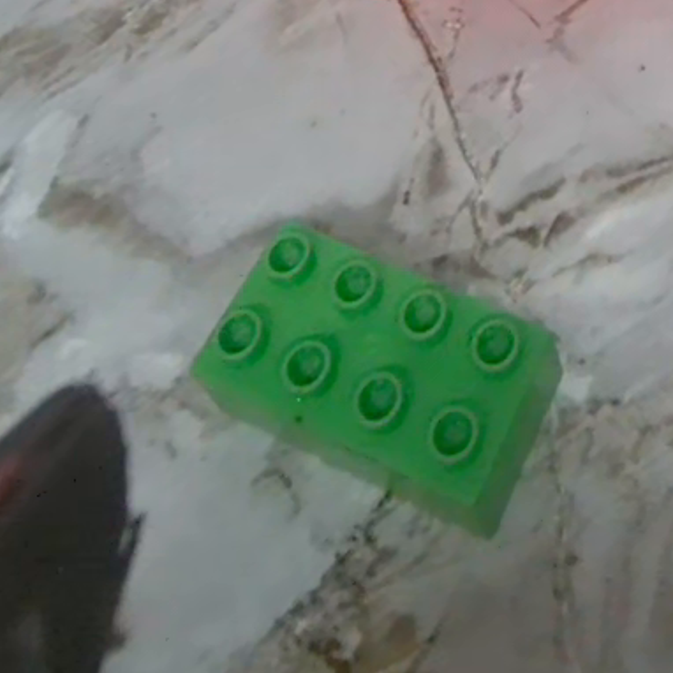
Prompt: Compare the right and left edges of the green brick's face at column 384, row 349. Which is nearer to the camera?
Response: right

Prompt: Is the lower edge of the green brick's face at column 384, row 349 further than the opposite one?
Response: no

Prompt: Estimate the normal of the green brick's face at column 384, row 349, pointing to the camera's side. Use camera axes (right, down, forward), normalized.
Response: x=-0.30, y=-0.37, z=-0.88

